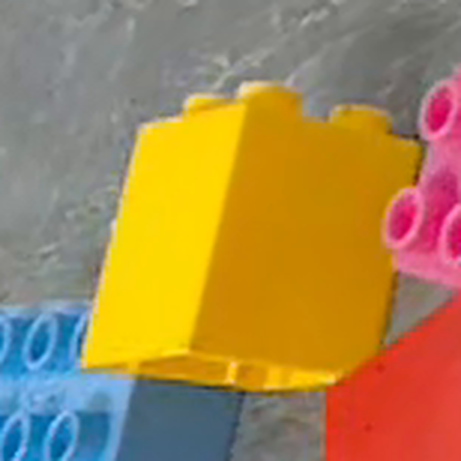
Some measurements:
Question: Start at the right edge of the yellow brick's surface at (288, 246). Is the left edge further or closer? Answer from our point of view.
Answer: closer

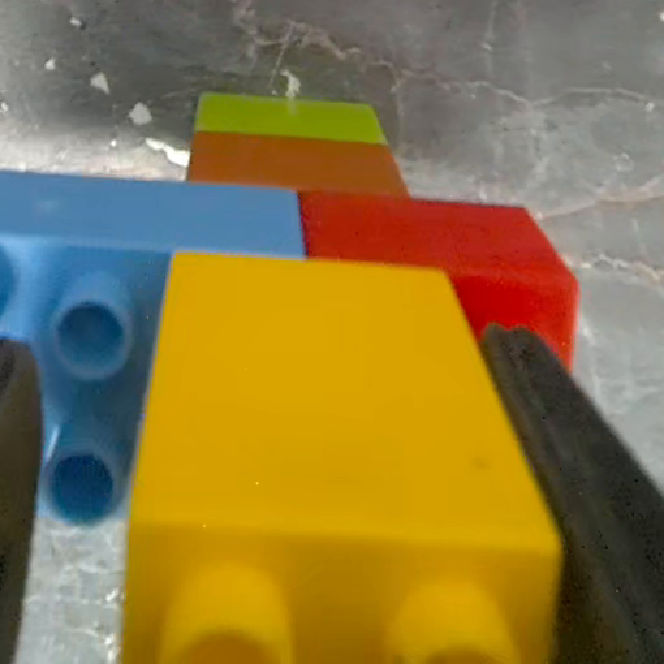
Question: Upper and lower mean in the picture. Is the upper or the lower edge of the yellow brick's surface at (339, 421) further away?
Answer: upper

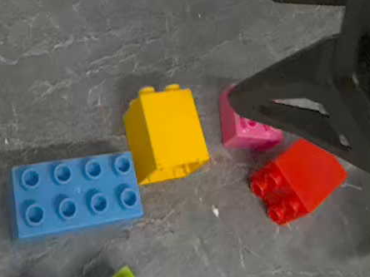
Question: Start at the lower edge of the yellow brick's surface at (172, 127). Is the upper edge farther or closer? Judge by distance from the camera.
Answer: farther

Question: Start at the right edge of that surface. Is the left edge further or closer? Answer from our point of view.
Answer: closer

